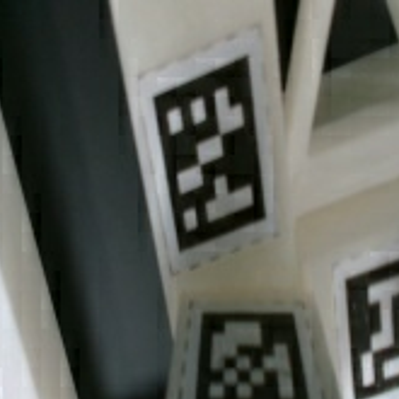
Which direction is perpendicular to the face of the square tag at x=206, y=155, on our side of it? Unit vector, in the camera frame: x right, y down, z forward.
[-0.02, 0.34, -0.94]
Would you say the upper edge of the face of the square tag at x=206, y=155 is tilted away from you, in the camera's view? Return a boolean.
False
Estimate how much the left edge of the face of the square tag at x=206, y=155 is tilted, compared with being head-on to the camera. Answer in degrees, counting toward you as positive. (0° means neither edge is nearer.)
0
